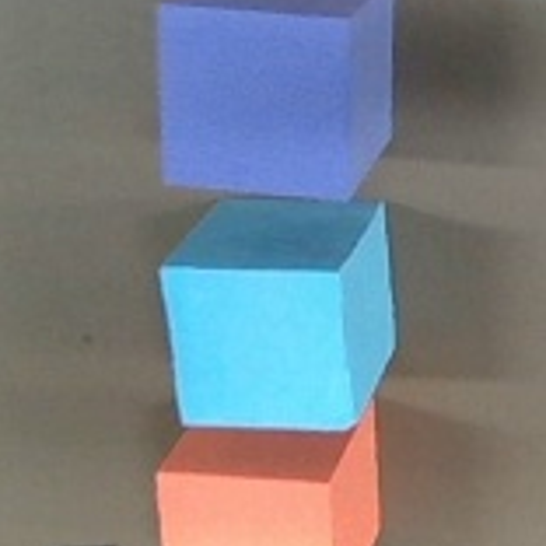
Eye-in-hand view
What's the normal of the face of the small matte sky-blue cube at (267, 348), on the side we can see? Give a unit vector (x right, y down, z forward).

[-0.30, 0.42, -0.86]

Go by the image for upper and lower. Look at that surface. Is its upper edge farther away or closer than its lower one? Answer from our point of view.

closer

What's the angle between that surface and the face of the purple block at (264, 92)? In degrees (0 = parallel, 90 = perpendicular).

1 deg

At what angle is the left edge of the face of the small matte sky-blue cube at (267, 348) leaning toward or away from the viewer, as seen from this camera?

20 deg away

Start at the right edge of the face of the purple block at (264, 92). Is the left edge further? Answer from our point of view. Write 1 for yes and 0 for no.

1

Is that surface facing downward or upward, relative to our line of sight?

down

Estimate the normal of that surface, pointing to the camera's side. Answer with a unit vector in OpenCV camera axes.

[-0.32, 0.44, -0.84]

